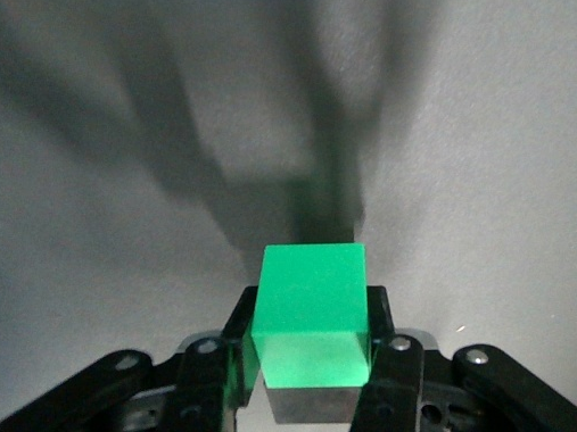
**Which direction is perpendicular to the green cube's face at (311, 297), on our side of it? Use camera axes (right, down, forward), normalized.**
x=-0.13, y=-0.69, z=-0.71

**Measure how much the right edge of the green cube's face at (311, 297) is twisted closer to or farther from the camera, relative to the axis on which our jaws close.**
Closer to the camera by 2°.

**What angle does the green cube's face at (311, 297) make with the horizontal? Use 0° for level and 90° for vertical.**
89°.

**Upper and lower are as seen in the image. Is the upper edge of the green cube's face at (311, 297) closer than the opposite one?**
No.

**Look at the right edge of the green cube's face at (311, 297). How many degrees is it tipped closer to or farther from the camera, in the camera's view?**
Closer to the camera by 7°.

